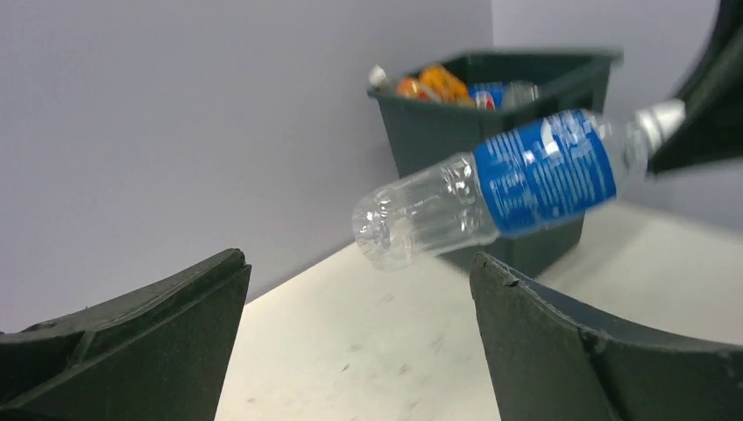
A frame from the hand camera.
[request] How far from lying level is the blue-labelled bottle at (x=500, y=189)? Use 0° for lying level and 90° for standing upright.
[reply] 16 degrees
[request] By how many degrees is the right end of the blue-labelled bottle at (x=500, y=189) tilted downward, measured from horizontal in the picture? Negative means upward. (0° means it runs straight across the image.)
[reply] -19
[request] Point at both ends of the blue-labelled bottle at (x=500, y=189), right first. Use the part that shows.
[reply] (x=691, y=124) and (x=355, y=238)
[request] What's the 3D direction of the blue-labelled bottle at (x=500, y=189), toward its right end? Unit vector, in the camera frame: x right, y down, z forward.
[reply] (0.87, -0.32, -0.38)
